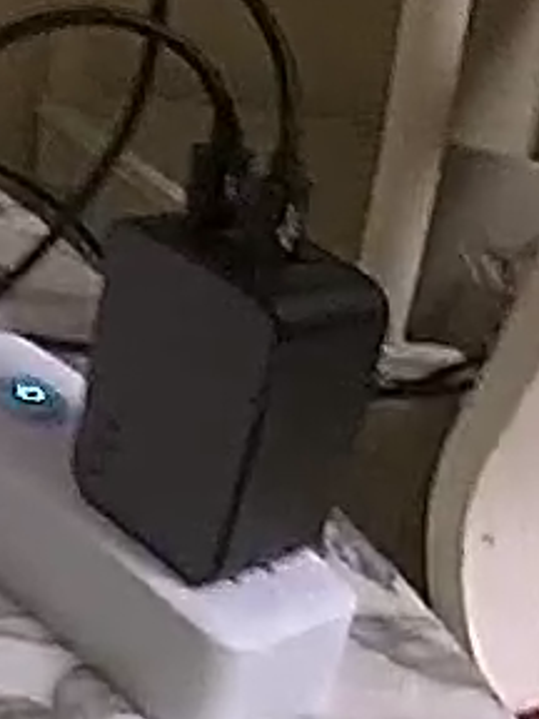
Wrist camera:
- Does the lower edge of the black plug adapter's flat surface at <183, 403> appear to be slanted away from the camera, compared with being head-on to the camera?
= yes
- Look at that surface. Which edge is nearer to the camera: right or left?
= right
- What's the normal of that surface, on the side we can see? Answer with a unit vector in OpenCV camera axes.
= x=-0.59, y=0.20, z=-0.79
